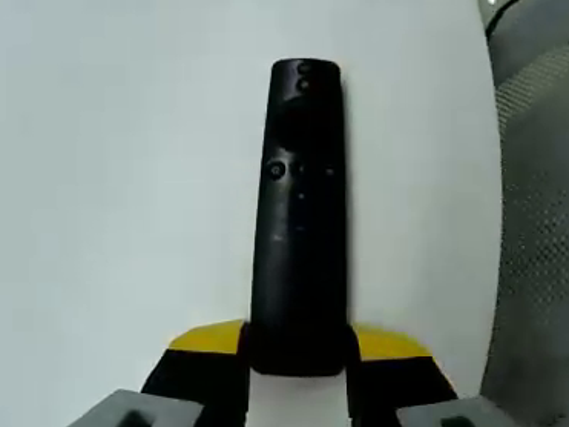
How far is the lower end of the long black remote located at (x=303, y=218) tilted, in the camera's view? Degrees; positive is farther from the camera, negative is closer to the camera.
-14

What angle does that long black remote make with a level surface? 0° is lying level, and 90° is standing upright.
5°.

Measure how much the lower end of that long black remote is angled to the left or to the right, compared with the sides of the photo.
To the left by 3°.

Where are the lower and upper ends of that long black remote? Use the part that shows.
(x=295, y=376) and (x=310, y=59)

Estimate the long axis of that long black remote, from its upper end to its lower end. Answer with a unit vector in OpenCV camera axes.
(-0.06, 0.98, -0.20)

